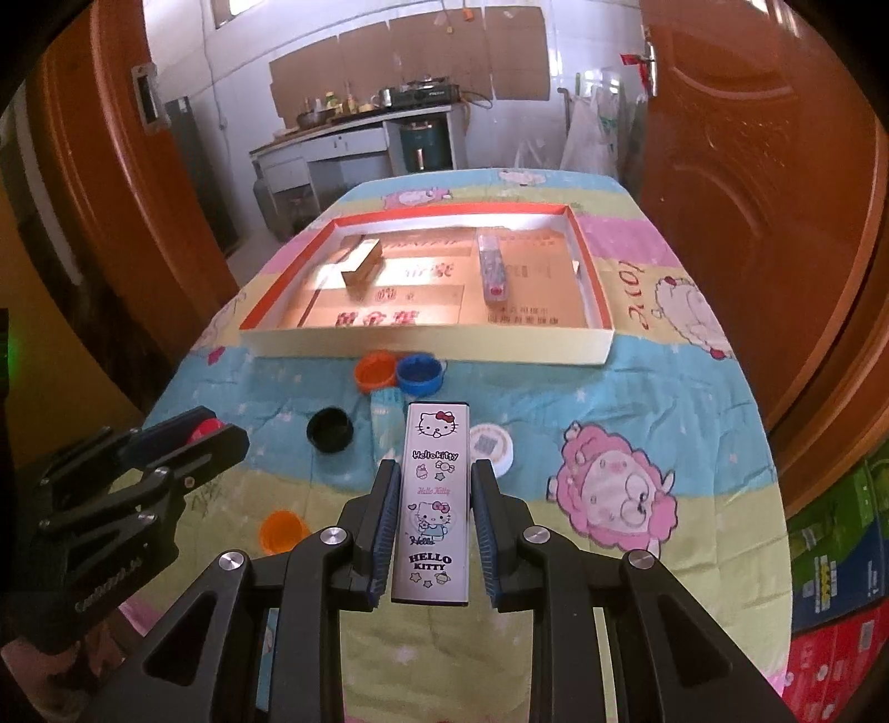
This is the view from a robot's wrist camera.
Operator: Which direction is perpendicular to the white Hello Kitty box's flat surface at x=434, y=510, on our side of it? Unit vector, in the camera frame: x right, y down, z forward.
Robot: (-0.04, -0.62, -0.78)
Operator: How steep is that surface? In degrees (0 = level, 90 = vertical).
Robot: 7°
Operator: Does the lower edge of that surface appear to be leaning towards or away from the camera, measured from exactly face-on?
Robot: towards
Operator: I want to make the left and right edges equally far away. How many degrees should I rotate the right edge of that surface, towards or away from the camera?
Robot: turn it away from the camera by 4°
